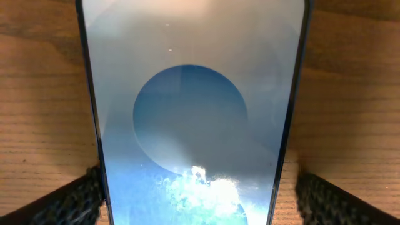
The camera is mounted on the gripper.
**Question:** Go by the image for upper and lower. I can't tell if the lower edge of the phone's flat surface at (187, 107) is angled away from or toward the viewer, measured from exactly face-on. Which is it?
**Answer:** away

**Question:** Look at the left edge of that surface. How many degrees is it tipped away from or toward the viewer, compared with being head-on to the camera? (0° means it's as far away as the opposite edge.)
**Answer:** away by 5 degrees

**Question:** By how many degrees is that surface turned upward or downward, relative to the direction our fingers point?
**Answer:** up by 7 degrees

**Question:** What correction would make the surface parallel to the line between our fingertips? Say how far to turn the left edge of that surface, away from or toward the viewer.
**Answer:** turn it toward the viewer by 1 degree

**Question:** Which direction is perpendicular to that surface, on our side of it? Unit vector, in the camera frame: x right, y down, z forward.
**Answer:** (-0.03, 0.32, -0.95)

